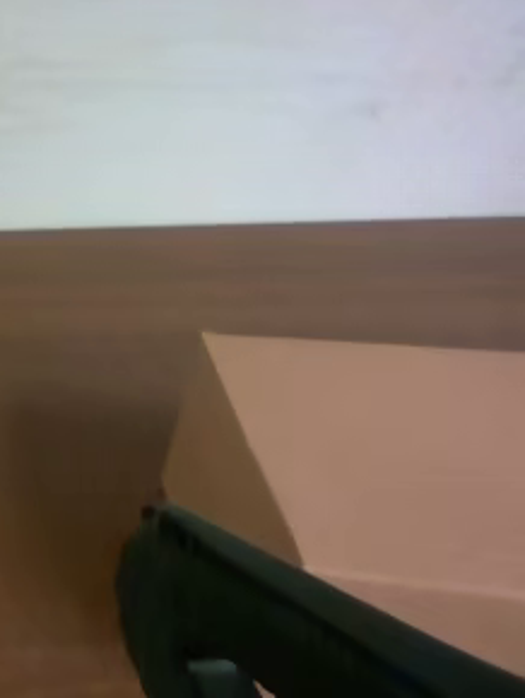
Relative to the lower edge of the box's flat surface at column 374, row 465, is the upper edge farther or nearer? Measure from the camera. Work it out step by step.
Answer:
Normal (right, down, forward): x=0.22, y=-0.81, z=-0.54
Result: Farther.
